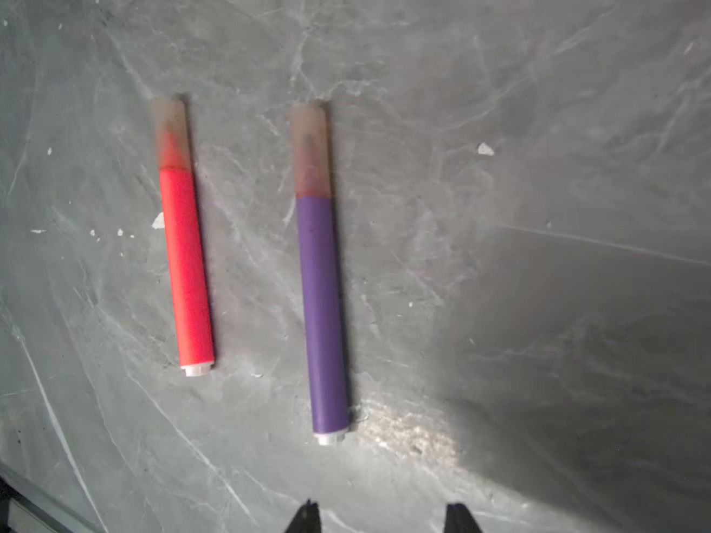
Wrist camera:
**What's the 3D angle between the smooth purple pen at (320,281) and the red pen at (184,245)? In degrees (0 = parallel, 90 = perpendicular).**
3 deg

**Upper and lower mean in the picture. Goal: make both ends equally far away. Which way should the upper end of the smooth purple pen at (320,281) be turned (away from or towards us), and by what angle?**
turn it 7 deg towards us

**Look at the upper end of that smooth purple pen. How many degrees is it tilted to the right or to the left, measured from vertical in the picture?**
4 deg left

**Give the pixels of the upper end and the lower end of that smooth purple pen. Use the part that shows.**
(307,103) and (333,444)

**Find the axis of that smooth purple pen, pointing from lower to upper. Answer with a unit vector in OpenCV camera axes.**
x=-0.08, y=-0.99, z=0.13

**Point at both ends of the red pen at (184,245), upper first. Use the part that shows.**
(168,97) and (198,375)

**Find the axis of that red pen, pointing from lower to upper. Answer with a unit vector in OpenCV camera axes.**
x=-0.12, y=-0.98, z=0.15

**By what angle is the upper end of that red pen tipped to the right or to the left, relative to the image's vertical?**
6 deg left

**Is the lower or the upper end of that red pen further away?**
upper

